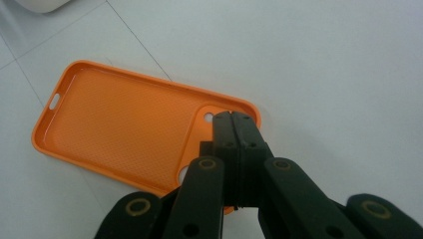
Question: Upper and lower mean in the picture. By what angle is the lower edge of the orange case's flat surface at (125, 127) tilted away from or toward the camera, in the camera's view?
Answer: 14 deg toward the camera.

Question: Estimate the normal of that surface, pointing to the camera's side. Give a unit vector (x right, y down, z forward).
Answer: (-0.06, -0.25, -0.97)

